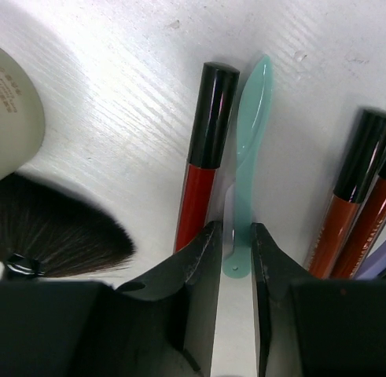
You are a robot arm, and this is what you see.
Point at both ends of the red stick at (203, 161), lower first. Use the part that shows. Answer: (183, 253) and (224, 65)
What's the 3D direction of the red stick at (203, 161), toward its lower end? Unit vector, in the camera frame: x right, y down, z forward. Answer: [-0.17, 0.85, 0.49]
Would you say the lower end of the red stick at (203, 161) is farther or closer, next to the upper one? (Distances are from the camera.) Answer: farther
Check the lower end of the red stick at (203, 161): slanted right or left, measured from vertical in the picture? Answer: left
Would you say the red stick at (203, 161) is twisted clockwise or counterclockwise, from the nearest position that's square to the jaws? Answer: clockwise
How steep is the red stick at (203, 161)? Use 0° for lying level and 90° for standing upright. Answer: 1°
